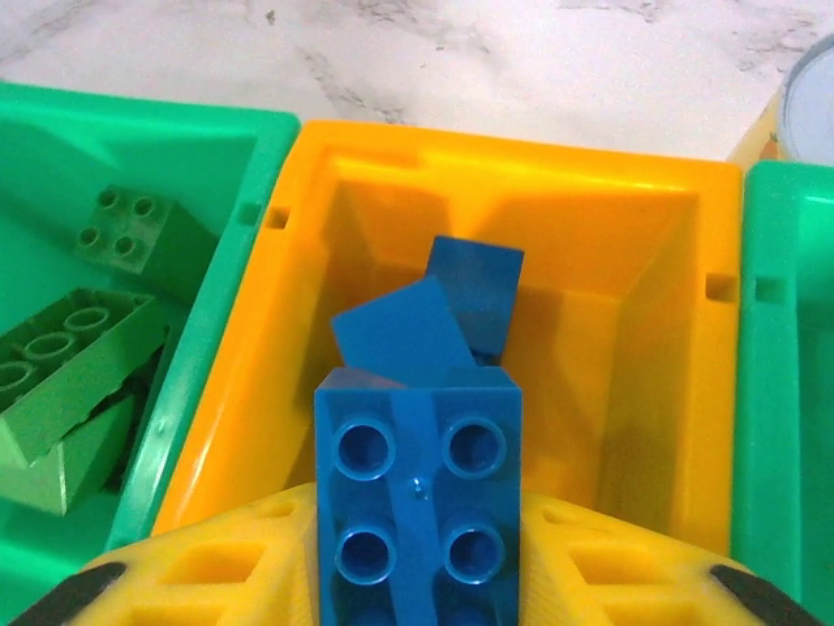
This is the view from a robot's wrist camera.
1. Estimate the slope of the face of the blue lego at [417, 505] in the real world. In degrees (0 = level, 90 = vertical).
24 degrees
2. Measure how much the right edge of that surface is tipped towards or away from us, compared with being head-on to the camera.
Towards us by 1 degree
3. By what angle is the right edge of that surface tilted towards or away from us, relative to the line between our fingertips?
0 degrees
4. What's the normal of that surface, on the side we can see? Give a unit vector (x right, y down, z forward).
(-0.01, 0.05, -1.00)
